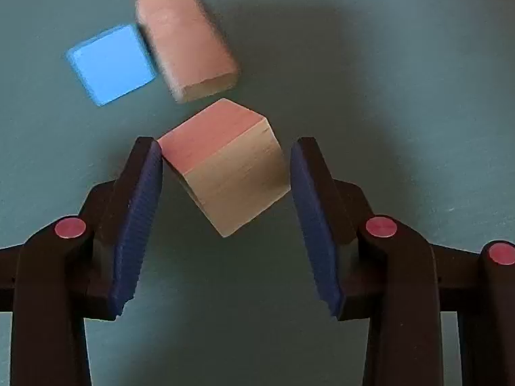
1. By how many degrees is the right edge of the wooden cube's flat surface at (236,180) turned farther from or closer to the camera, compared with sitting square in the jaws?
farther from the camera by 24°
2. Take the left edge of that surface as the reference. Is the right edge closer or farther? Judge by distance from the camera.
farther
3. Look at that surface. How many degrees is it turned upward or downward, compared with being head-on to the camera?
downward by 31°
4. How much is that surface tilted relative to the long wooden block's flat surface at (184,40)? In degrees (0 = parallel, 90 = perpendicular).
54°
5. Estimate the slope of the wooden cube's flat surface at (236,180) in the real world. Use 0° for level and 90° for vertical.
55°
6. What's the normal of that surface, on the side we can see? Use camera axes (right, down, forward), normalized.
[0.48, 0.48, -0.73]
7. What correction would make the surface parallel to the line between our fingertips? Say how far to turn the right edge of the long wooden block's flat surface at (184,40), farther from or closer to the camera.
turn it closer to the camera by 4°
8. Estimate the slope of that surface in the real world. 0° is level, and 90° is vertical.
2°
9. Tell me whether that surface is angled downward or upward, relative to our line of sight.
upward
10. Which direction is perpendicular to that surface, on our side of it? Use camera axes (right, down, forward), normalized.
[0.14, -0.33, -0.93]
